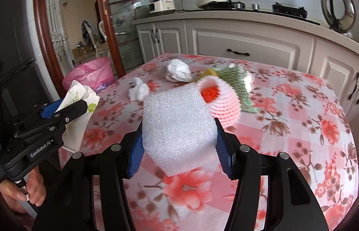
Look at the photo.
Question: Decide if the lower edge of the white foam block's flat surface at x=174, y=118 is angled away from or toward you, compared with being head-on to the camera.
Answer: toward me

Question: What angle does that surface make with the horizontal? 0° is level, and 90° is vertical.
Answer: 10 deg

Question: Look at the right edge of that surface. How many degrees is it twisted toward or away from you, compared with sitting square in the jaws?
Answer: 3 deg toward me

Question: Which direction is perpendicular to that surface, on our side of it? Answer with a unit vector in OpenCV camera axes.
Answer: [-0.06, -0.60, -0.80]

